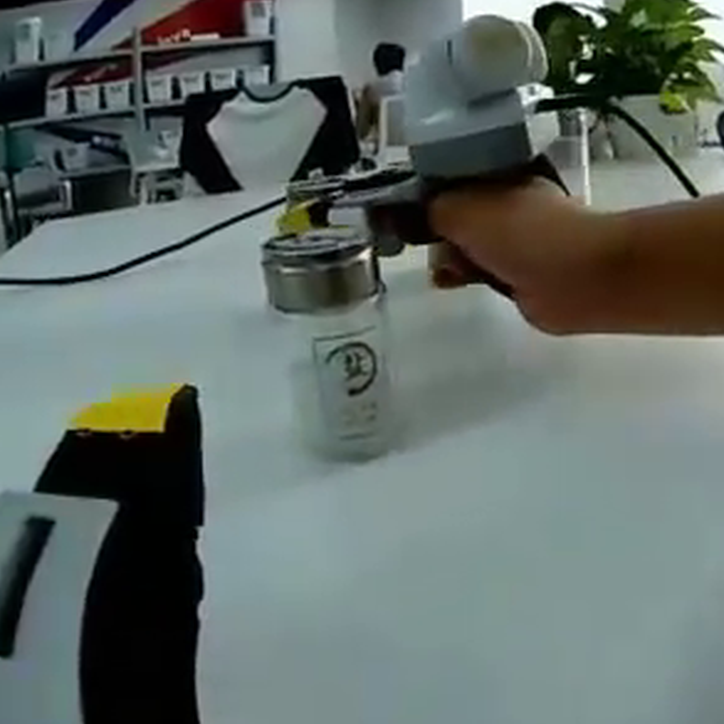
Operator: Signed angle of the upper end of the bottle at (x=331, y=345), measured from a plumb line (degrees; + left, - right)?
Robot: 0
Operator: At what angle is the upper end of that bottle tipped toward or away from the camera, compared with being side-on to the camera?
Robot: toward by 23°
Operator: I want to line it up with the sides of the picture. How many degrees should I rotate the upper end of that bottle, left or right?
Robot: turn it right by 11°
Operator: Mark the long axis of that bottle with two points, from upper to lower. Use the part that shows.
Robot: (x=312, y=229) and (x=358, y=459)
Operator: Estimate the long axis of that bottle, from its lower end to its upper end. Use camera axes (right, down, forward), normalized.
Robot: x=-0.15, y=-0.90, z=-0.41
